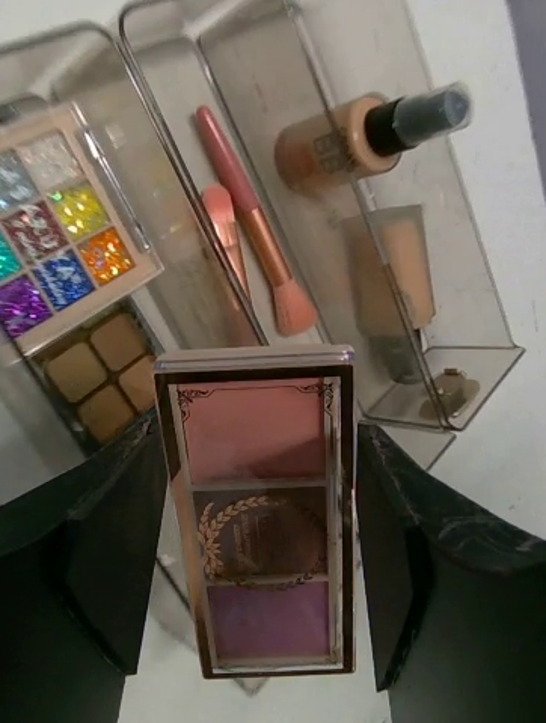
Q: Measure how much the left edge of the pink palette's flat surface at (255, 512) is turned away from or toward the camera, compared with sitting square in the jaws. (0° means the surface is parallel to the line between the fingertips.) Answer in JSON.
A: {"direction": "toward", "degrees": 1}
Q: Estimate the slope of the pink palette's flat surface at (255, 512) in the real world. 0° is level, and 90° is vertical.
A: 45 degrees
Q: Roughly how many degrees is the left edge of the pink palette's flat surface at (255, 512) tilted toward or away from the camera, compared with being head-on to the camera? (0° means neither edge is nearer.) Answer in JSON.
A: {"direction": "away", "degrees": 2}
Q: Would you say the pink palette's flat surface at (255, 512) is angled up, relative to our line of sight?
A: no
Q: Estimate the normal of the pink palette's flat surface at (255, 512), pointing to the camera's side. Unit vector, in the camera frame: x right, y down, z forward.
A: x=-0.01, y=0.41, z=-0.91
